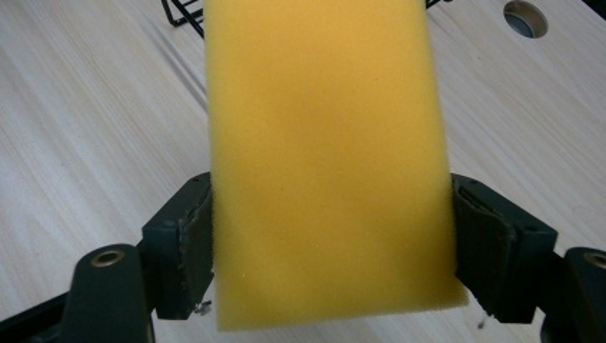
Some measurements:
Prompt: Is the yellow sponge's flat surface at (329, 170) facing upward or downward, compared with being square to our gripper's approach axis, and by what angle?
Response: 23° up

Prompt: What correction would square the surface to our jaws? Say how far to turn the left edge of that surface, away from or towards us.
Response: 0°

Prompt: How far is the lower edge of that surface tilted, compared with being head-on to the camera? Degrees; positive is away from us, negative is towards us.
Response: -5

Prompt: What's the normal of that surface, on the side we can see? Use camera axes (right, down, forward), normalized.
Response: [0.01, -0.09, -1.00]

